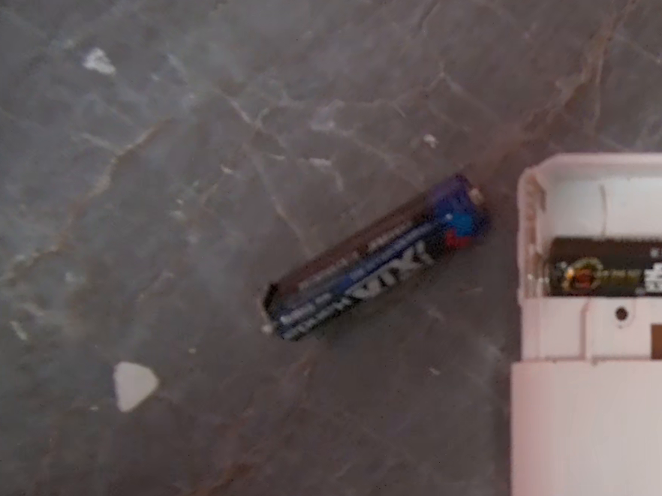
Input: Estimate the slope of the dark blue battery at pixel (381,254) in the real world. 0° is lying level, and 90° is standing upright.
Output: 2°
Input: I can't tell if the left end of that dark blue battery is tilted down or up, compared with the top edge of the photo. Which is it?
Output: down
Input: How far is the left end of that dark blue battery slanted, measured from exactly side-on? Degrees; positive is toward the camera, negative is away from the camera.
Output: -23
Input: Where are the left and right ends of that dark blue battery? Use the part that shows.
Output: (265,321) and (482,195)
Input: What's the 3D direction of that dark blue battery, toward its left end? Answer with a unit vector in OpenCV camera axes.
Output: (-0.74, 0.51, 0.43)
